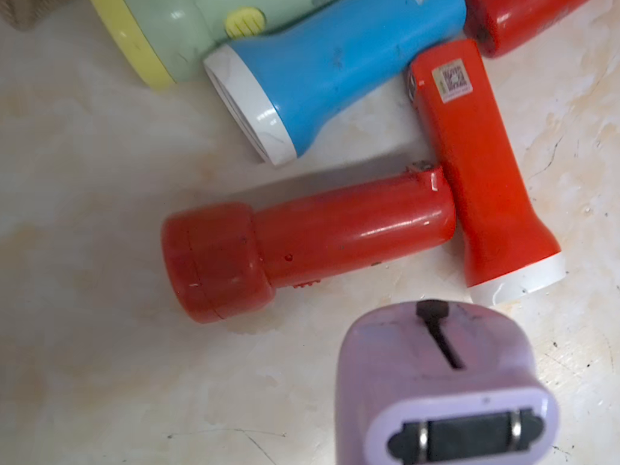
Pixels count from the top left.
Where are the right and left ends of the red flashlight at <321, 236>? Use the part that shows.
<452, 197> and <170, 281>
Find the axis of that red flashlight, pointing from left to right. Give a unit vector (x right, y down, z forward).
x=0.96, y=-0.29, z=0.03
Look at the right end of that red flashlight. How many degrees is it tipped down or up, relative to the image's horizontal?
17° up
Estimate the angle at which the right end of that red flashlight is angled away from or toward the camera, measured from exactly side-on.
4° away
